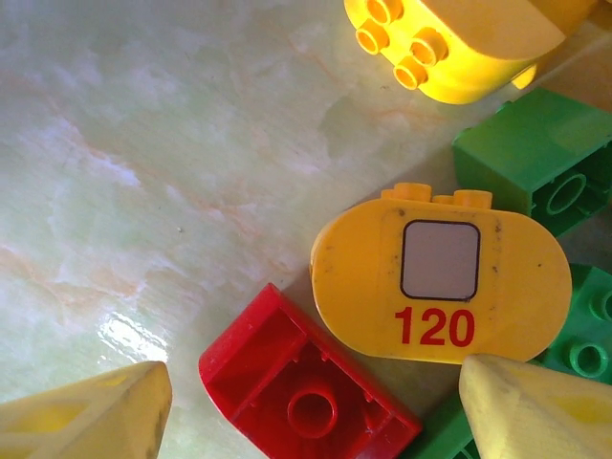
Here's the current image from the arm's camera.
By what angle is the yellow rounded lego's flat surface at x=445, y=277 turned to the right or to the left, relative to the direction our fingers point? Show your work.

Normal (right, down, forward): (0.00, 0.00, -1.00)
Fingers: (0.01, -0.42, 0.91)
Result: 2 deg right

